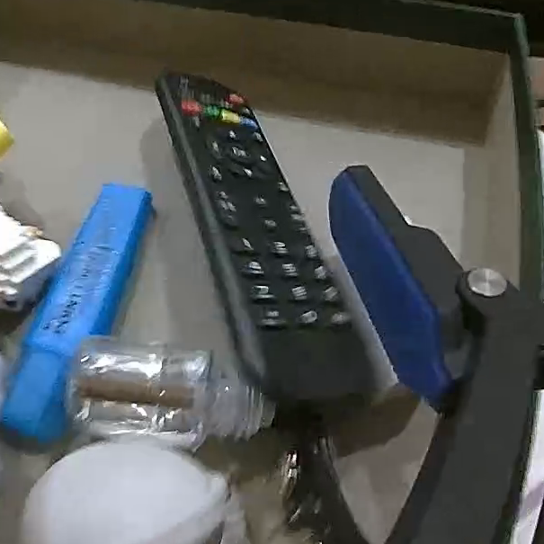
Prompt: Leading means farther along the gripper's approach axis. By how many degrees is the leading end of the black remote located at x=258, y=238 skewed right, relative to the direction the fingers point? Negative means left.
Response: -9

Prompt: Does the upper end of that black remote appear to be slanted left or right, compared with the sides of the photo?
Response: Left

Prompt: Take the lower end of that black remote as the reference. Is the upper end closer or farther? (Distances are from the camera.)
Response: Farther

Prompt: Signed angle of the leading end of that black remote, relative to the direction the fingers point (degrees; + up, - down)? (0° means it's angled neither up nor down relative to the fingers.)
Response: 14

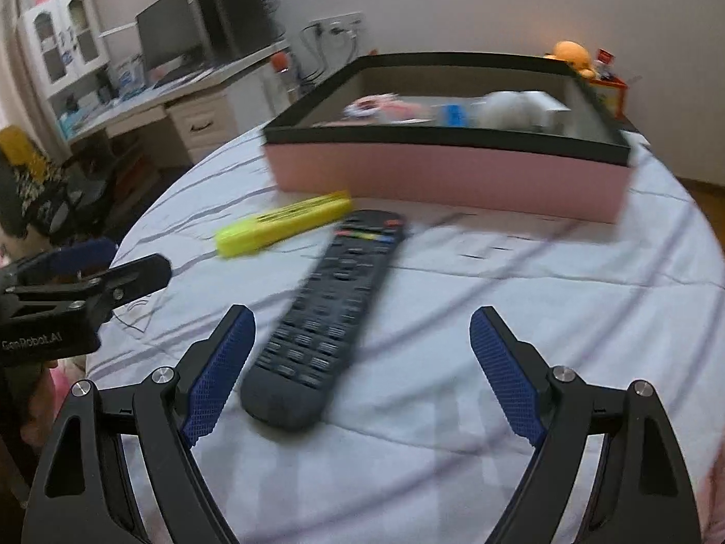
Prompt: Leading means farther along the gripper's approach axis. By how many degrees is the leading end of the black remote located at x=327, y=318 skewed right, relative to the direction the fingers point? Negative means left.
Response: 22

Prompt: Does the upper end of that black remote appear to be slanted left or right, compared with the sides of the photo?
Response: Right

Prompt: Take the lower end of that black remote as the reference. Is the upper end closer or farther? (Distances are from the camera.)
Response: Farther

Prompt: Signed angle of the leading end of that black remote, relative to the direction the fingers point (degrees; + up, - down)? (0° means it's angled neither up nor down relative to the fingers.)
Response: 26

